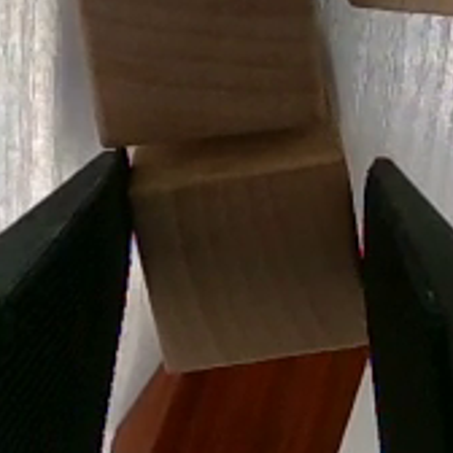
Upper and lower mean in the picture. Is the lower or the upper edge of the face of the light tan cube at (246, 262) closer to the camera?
Upper.

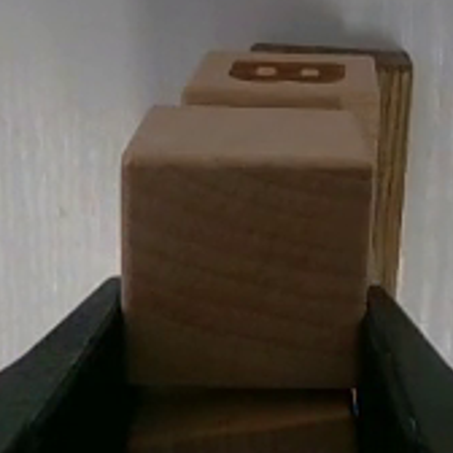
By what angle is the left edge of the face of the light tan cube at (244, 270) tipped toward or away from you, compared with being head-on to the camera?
6 deg away.

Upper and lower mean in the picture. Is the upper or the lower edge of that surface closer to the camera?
Upper.

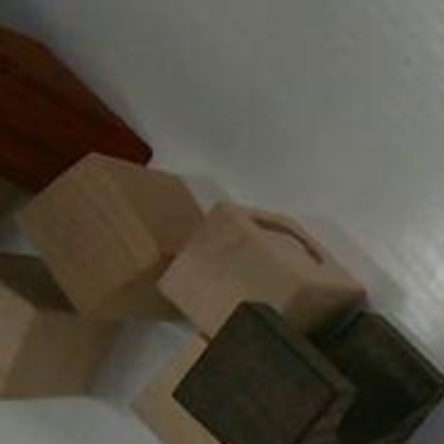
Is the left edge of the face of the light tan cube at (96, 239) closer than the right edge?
No.

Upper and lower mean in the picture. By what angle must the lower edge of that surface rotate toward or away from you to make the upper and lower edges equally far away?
Turn it 5 deg away from me.

